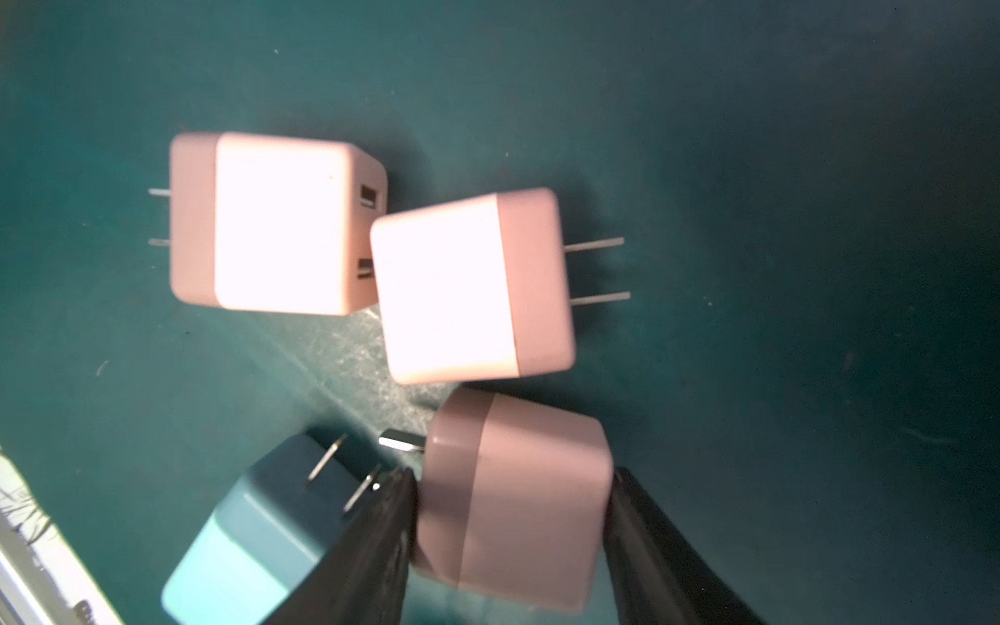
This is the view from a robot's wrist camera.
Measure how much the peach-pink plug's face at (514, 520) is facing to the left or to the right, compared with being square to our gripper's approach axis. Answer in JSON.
{"direction": "left", "degrees": 3}
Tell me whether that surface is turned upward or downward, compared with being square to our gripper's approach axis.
up
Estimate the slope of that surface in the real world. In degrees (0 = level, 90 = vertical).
2°
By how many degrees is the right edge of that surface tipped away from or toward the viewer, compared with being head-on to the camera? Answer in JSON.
{"direction": "toward", "degrees": 1}
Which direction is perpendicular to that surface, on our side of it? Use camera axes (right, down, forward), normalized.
x=-0.04, y=0.05, z=-1.00
